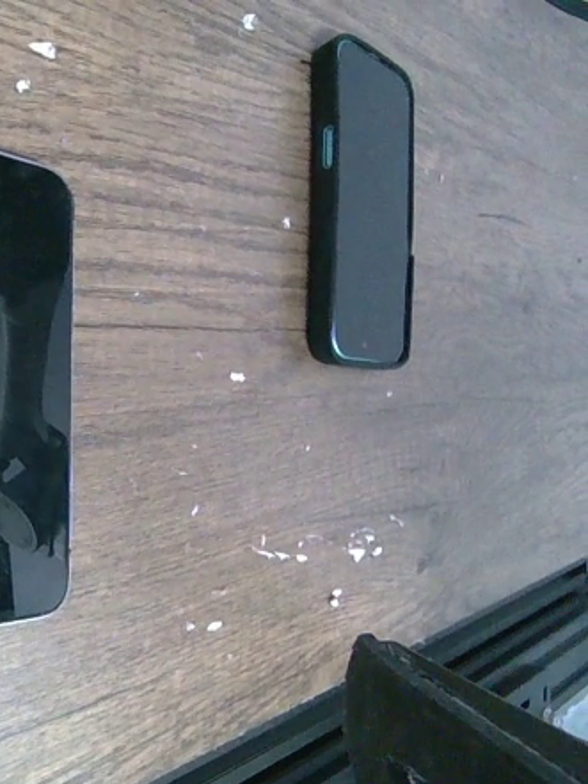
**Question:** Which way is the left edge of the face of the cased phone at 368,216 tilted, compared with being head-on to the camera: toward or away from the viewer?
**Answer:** toward

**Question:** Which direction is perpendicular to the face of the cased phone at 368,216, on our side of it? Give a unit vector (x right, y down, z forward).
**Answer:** [0.84, -0.02, -0.54]

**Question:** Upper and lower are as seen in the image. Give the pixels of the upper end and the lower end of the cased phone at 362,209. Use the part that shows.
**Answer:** 358,30 and 366,370

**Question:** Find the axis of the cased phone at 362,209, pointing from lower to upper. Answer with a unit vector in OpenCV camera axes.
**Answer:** [-0.03, -1.00, -0.02]

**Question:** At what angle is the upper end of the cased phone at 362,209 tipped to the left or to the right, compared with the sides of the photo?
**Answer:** left by 1°

